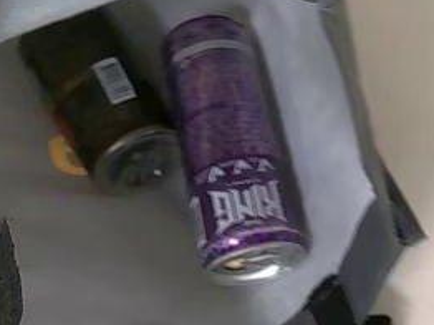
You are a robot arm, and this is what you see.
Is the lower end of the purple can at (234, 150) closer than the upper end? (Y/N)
Y
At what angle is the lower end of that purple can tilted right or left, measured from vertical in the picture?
12° right
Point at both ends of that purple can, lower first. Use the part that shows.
(261, 281) and (205, 16)
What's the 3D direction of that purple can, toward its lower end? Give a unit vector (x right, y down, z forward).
(0.17, 0.86, -0.49)
